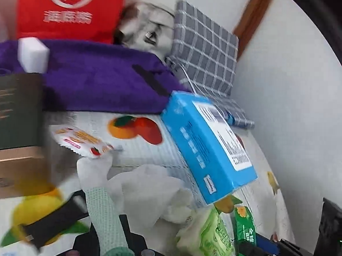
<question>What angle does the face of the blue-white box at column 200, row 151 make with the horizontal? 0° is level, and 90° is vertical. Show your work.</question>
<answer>Normal (right, down, forward): x=-0.76, y=0.06, z=-0.64
Up: x=0.50, y=-0.67, z=-0.56
Result: 86°</answer>
